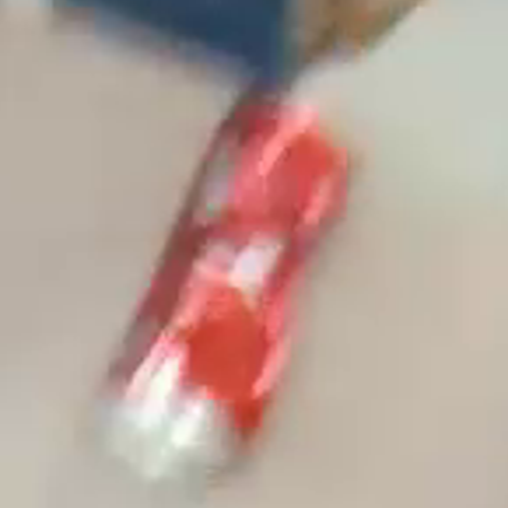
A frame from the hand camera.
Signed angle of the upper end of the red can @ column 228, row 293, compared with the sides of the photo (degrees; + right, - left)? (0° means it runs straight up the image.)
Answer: 22
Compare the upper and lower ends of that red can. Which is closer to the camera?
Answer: Lower
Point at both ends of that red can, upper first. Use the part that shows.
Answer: column 302, row 108 and column 151, row 477
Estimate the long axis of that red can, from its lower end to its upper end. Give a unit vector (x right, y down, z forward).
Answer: (0.35, -0.85, 0.38)
